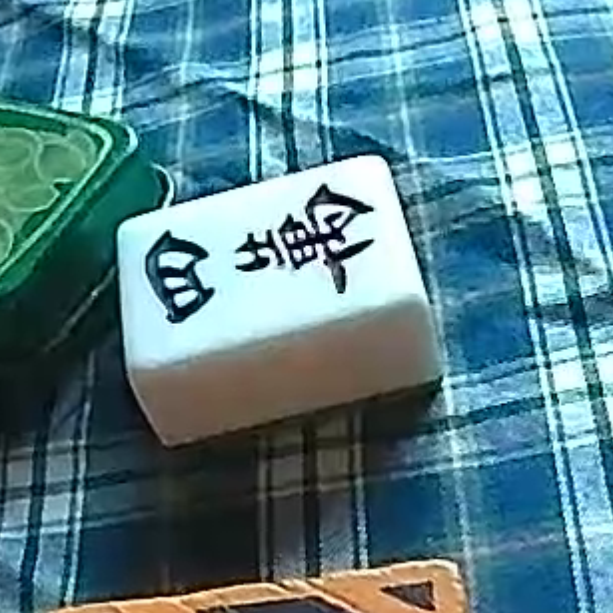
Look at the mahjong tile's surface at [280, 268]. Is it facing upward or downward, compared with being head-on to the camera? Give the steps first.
Normal (right, down, forward): [-0.21, -0.62, -0.76]
Result: Up.

